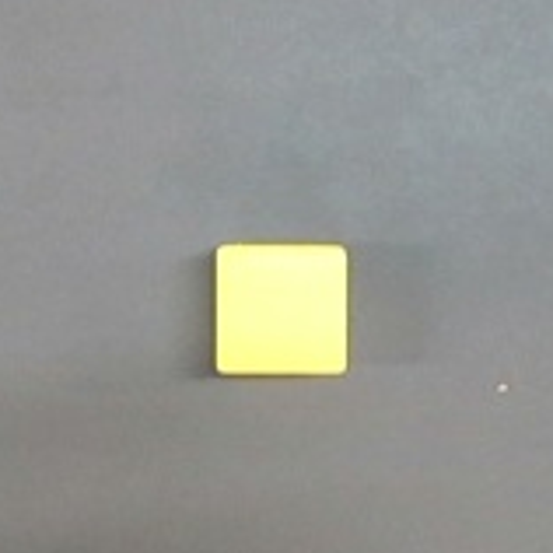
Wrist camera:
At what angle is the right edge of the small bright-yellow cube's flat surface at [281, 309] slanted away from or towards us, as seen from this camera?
away by 2°
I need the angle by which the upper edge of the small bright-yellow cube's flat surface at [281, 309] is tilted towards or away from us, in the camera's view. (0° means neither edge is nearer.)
towards by 3°
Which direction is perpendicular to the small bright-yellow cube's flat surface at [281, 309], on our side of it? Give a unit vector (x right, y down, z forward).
(0.03, 0.03, -1.00)
